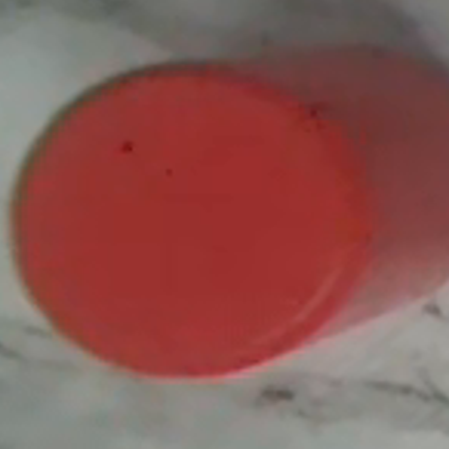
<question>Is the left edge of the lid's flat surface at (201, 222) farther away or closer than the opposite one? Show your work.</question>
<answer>Normal (right, down, forward): (-0.39, 0.13, -0.91)
Result: farther away</answer>
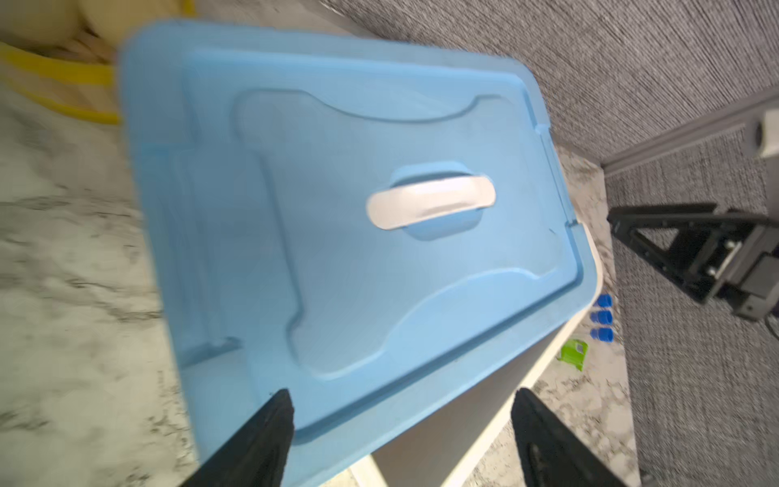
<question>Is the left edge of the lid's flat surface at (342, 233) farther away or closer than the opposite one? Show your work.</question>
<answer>Normal (right, down, forward): (0.42, -0.21, -0.89)
Result: closer</answer>
